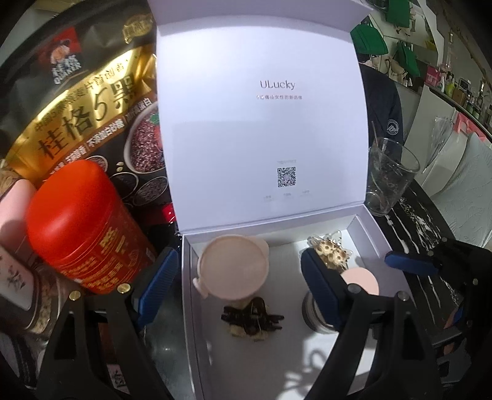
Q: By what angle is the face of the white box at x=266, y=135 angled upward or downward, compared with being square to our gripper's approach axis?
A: Down by 2 degrees.
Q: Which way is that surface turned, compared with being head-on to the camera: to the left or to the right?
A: Right.
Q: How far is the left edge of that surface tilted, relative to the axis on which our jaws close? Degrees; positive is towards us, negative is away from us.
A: 6
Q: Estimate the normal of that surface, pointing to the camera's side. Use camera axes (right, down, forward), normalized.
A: x=0.15, y=0.31, z=-0.94
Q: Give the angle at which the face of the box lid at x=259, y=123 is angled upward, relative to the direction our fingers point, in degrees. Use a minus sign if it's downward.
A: -2
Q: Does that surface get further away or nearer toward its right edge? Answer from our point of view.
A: Further away.
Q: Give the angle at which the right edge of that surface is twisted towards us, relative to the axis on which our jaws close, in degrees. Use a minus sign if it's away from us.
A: -6
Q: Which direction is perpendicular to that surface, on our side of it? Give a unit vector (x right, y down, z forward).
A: x=0.15, y=0.31, z=-0.94
